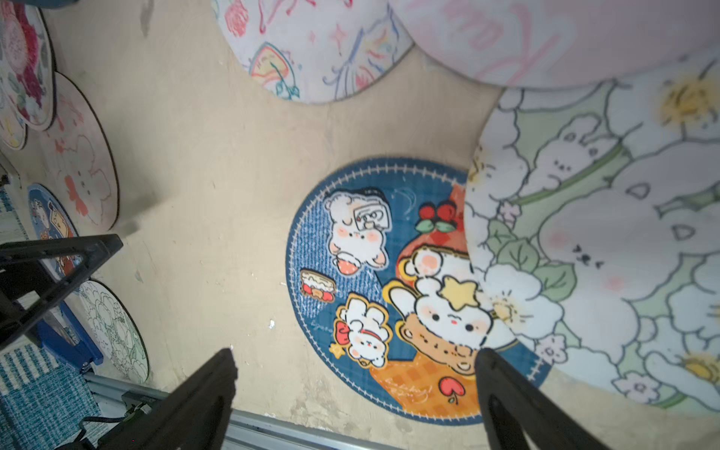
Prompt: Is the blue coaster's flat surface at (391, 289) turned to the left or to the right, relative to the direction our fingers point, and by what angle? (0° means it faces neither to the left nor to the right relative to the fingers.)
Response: Left by 25 deg

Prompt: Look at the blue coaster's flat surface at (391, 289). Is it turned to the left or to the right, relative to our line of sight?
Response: Left

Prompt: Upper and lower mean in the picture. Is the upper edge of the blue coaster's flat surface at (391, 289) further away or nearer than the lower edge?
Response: Nearer

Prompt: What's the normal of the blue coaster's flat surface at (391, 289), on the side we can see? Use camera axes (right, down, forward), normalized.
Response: [-0.41, 0.27, -0.87]

